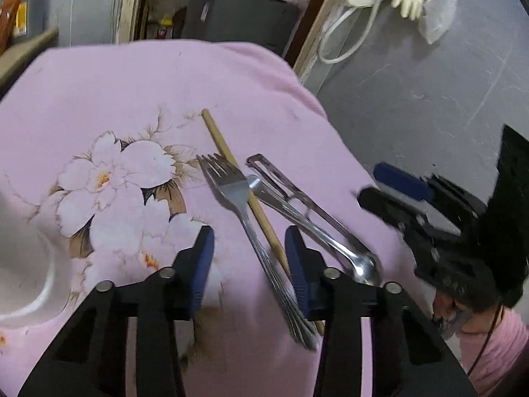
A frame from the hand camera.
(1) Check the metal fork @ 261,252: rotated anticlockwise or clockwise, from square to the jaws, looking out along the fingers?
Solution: Anticlockwise.
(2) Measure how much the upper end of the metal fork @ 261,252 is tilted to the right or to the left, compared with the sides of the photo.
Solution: 26° left.
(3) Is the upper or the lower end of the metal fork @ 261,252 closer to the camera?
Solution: Lower.
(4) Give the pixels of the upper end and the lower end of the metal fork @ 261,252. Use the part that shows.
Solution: 213,148 and 311,351
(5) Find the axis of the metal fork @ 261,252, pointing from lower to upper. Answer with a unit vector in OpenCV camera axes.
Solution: (-0.44, -0.83, 0.35)
